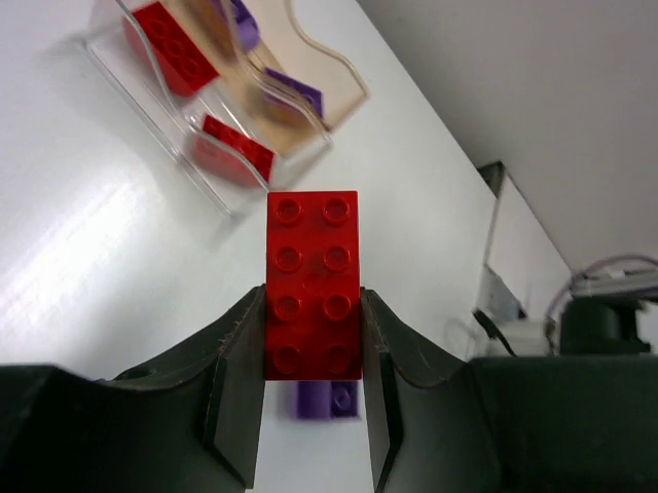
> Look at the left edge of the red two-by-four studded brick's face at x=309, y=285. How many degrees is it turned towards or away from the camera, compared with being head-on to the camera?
3° away.
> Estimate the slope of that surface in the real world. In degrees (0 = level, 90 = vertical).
44°.
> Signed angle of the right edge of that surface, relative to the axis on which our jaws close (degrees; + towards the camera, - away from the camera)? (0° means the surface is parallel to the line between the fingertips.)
0
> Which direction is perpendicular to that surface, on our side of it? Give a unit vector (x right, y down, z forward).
[-0.01, 0.00, -1.00]
